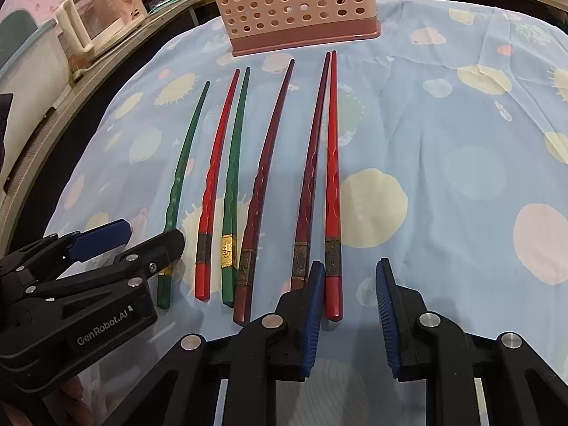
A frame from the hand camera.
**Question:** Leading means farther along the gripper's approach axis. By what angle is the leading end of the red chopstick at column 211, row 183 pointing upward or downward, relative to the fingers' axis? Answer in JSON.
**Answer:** {"direction": "up", "degrees": 41}

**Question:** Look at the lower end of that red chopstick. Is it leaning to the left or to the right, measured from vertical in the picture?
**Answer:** left

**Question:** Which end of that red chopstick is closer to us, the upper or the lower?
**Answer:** lower

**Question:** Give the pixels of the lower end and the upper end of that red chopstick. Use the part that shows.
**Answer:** column 202, row 301 and column 238, row 69

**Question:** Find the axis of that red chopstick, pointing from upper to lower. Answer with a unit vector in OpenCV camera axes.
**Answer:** (0.05, 0.84, -0.54)

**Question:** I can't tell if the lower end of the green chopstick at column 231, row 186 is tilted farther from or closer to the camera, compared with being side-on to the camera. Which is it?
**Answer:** closer

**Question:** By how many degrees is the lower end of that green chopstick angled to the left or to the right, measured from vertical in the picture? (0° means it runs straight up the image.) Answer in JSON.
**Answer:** {"direction": "left", "degrees": 4}

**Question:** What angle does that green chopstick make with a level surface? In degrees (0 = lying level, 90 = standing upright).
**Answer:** 1°

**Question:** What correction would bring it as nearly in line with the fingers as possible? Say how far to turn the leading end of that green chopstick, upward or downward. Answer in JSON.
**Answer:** {"turn": "down", "degrees": 41}

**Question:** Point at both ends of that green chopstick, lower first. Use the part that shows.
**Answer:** column 231, row 307 and column 248, row 67

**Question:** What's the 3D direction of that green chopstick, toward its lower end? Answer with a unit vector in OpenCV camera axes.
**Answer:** (0.08, 0.83, -0.55)

